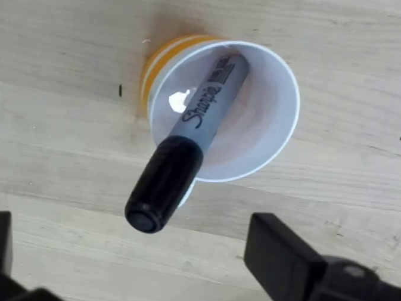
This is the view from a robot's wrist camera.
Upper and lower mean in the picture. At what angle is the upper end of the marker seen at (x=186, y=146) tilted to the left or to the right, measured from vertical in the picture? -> to the right by 29 degrees
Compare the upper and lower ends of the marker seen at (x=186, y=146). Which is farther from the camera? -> the upper end
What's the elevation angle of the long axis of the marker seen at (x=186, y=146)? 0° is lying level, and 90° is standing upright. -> 52 degrees
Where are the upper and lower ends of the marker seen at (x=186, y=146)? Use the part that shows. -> (x=238, y=54) and (x=138, y=230)
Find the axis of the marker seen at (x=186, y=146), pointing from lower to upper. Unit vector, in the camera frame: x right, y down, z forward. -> [0.31, -0.62, 0.72]
